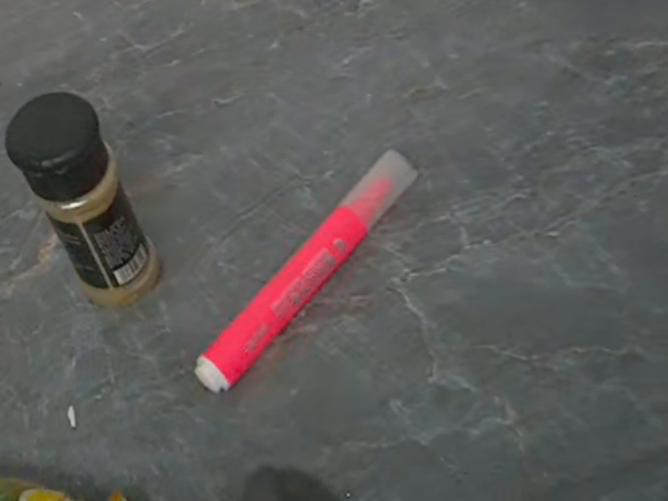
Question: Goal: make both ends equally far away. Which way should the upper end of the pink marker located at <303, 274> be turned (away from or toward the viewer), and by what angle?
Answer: Turn it 25° toward the viewer.

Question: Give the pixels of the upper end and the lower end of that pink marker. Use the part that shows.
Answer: <406, 159> and <204, 384>

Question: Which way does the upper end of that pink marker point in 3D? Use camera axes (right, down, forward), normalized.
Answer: x=0.59, y=-0.68, z=0.44

